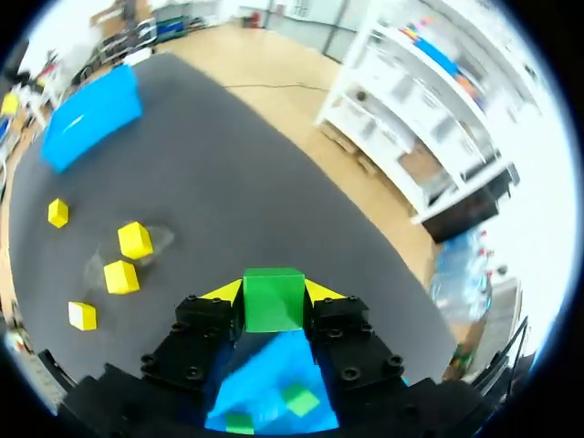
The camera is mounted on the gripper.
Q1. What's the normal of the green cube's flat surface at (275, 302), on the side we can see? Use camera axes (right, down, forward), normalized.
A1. (0.14, -0.19, -0.97)

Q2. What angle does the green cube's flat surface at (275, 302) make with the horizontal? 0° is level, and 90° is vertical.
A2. 12°

